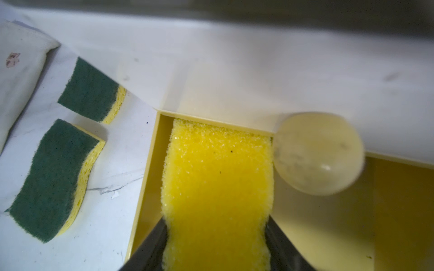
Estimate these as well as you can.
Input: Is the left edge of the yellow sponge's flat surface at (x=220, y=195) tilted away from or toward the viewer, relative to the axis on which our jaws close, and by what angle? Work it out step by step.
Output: Normal (right, down, forward): x=-0.02, y=-0.43, z=-0.90
Line between the fingertips: x=1.00, y=0.01, z=0.01
Result: 2° away from the viewer
